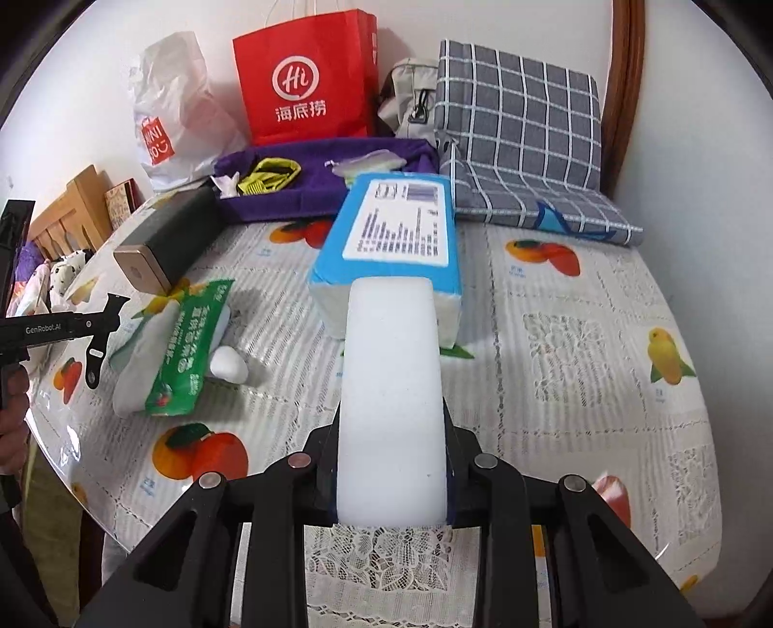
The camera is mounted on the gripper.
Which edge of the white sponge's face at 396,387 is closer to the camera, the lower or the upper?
Lower.
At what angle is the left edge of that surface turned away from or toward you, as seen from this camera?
2° away.
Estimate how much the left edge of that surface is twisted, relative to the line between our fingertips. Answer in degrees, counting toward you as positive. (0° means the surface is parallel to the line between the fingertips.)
-3
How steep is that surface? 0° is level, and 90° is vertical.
4°.
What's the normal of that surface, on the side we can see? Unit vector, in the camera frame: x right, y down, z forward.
(-0.06, -0.60, -0.80)
